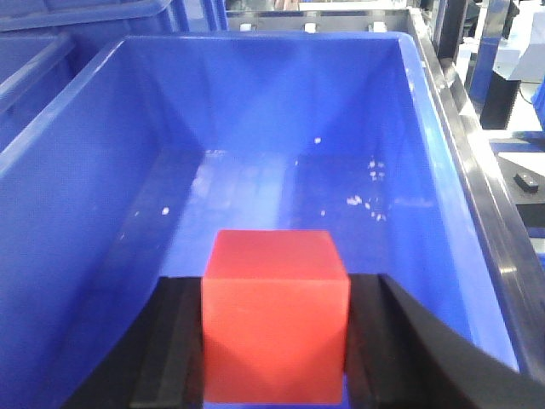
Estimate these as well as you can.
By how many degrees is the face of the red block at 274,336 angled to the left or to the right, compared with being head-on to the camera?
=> 1° to the right
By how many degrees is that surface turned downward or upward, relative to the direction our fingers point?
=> 5° upward
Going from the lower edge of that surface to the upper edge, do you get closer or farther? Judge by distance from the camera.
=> Closer
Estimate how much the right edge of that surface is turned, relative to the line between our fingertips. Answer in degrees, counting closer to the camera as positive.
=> 0
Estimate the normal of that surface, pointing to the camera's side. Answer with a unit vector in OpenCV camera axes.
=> x=0.01, y=0.31, z=-0.95
